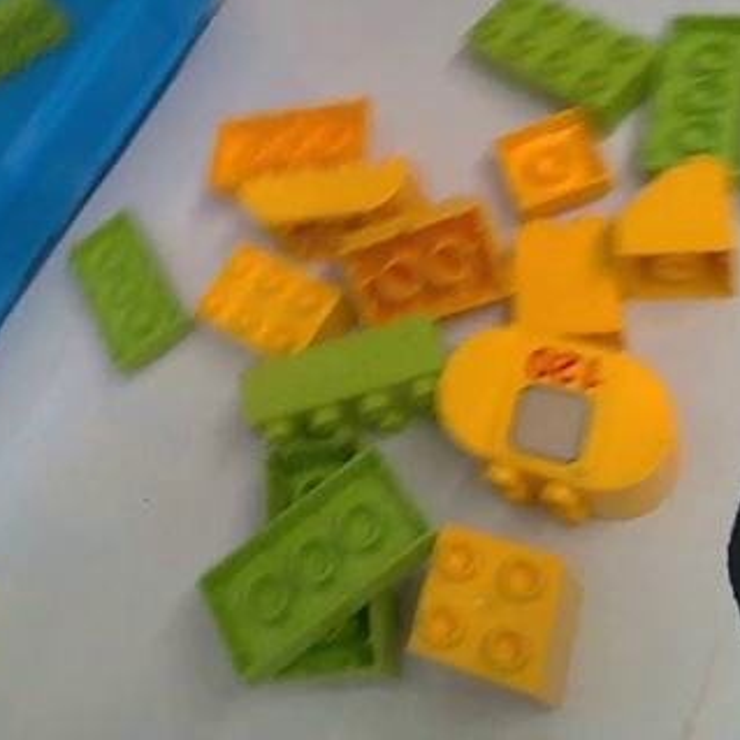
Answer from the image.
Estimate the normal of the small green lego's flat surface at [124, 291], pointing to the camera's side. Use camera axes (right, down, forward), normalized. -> (-0.24, -0.38, -0.89)
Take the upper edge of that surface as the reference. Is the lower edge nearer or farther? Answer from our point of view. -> Nearer.
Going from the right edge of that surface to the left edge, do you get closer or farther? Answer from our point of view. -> Farther.
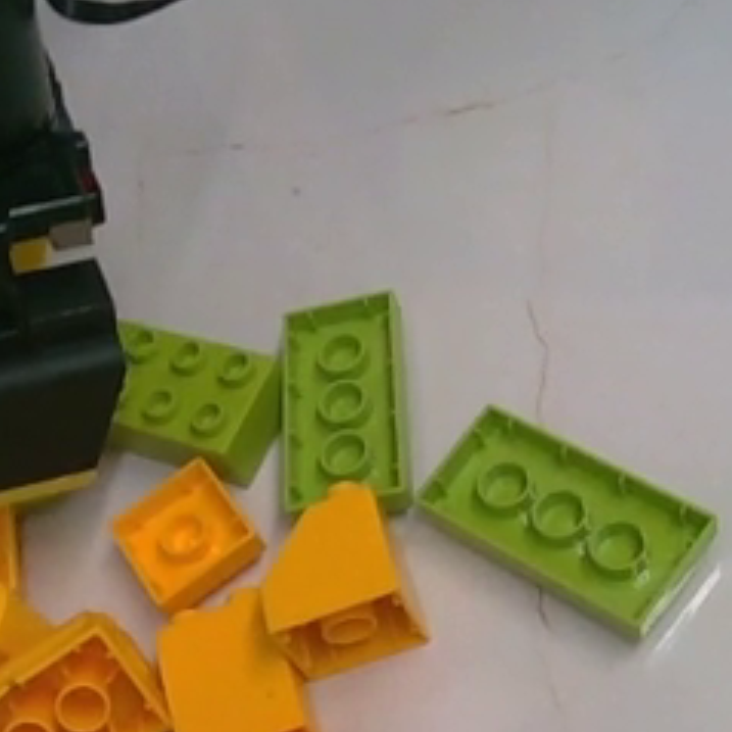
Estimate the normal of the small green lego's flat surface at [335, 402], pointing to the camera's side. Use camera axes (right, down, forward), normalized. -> (-0.30, -0.56, -0.77)
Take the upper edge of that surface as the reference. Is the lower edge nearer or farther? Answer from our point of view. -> Nearer.
